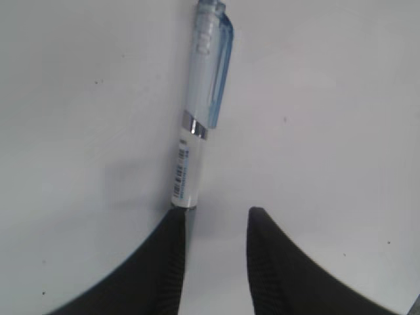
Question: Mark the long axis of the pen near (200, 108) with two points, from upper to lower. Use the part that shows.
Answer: (221, 0) and (180, 208)

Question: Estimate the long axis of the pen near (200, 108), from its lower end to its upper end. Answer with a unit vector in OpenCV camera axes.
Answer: x=0.20, y=-0.95, z=-0.24

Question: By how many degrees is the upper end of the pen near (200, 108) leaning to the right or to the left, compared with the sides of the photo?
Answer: to the right by 11 degrees

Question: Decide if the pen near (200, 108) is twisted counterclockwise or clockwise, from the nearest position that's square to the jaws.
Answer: clockwise

